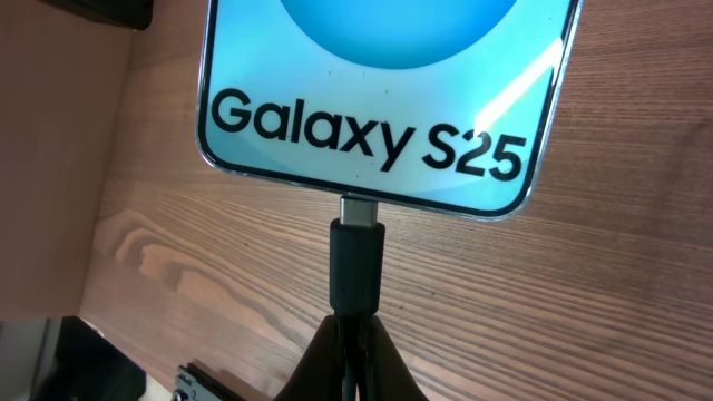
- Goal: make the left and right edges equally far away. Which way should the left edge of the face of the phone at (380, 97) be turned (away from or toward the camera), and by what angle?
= turn it toward the camera by 3°
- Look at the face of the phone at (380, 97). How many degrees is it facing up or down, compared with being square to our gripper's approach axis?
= up by 17°
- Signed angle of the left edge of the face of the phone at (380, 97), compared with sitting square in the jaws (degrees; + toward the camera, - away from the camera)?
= -6
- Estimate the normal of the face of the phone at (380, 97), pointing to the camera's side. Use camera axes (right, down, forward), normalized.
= x=-0.11, y=0.13, z=-0.99
